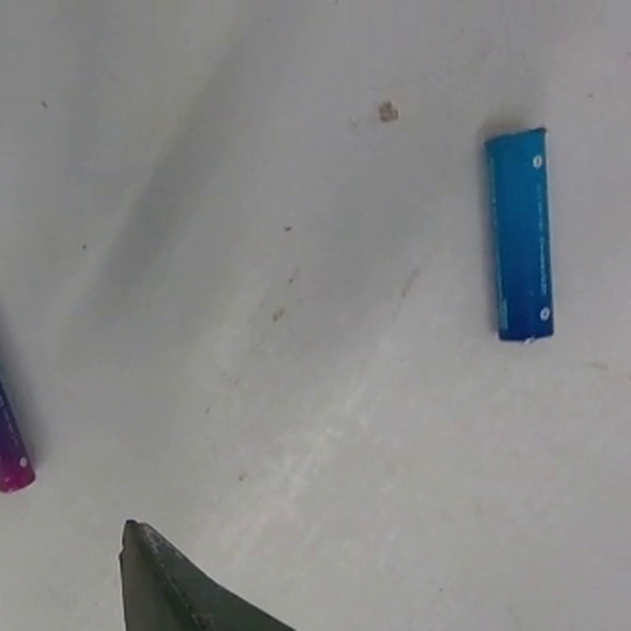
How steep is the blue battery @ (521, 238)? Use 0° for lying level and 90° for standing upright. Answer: 1 deg
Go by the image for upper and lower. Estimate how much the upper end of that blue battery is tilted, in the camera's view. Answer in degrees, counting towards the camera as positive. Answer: 5
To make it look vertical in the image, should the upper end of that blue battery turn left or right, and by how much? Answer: Turn it right by 4 deg
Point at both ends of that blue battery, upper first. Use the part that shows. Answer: (514, 130) and (527, 340)
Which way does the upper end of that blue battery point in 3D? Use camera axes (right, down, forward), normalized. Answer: (-0.15, -0.98, -0.14)
